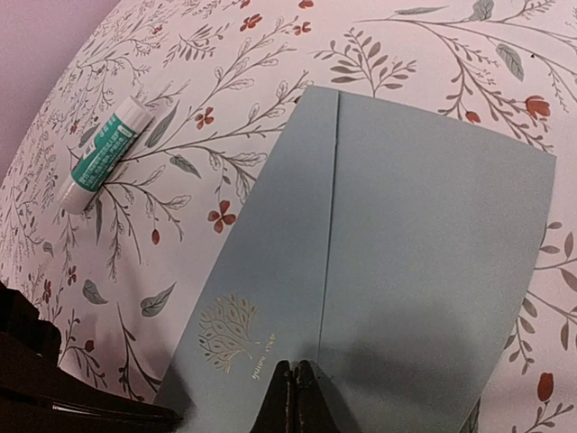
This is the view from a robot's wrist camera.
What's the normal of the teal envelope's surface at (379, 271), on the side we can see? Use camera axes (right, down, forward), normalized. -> (-0.40, -0.31, -0.86)
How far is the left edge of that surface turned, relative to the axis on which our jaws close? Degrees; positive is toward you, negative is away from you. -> -23
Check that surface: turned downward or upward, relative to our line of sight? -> Up
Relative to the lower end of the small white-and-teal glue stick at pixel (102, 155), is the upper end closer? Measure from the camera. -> Yes
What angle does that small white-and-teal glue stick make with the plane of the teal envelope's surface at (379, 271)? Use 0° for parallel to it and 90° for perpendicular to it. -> 1°
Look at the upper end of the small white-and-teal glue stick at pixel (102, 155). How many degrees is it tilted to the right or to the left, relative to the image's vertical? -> 35° right
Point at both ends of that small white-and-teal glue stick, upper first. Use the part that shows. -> (141, 103) and (67, 211)
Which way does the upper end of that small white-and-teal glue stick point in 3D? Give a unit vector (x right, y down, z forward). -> (0.67, -0.74, -0.07)
